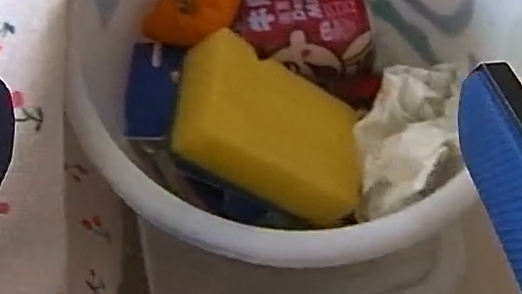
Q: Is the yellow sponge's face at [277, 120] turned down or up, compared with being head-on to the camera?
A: Up.
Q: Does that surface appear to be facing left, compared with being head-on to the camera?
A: No.
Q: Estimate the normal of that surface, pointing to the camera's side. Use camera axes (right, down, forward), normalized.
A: (0.61, -0.32, -0.73)
